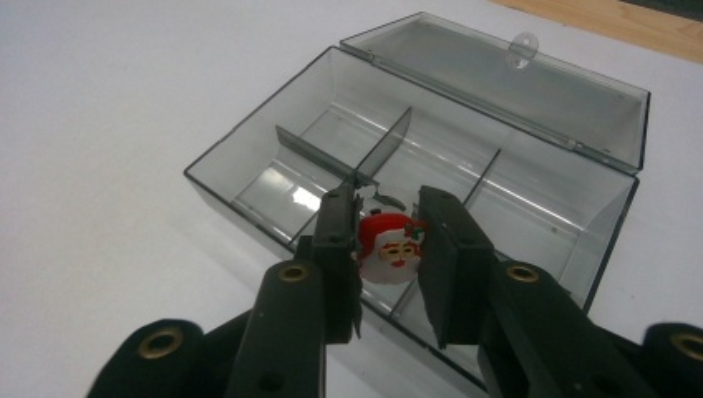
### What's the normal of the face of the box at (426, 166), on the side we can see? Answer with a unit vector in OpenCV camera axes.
(-0.04, -0.54, -0.84)

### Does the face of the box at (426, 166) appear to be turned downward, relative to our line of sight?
no

